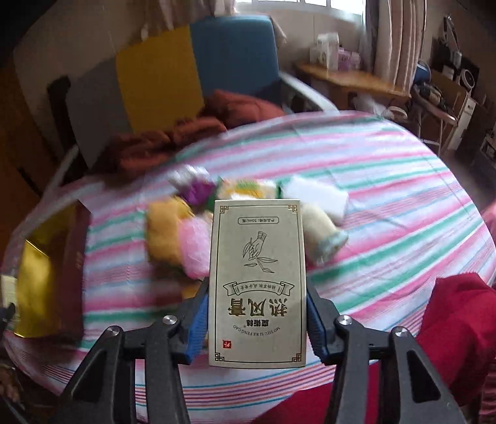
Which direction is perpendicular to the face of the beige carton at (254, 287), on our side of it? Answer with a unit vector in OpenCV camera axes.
[-0.08, -0.37, -0.92]
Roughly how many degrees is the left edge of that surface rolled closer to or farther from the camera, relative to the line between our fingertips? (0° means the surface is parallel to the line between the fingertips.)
Farther from the camera by 3°
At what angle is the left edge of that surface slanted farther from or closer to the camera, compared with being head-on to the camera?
Farther from the camera by 3°
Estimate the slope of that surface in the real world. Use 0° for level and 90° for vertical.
16°
